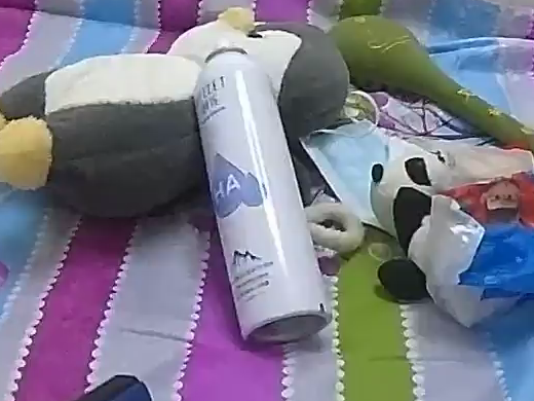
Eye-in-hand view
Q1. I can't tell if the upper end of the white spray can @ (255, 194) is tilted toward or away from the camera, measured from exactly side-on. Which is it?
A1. Away

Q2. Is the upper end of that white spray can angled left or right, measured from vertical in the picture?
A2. Left

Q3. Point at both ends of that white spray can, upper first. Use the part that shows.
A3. (224, 46) and (289, 341)

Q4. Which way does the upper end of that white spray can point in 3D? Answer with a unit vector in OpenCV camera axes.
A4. x=-0.20, y=-0.86, z=0.46

